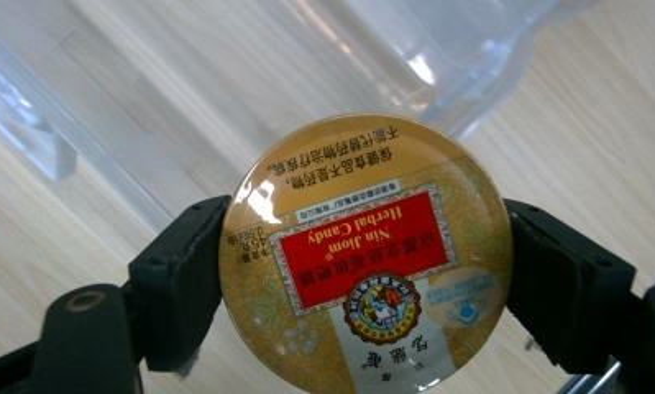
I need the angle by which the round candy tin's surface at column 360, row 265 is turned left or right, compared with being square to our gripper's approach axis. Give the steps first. Normal (right, down, forward): (0.01, 0.08, -1.00)
Fingers: (0.00, -0.31, 0.95)
Result: 1 degree right
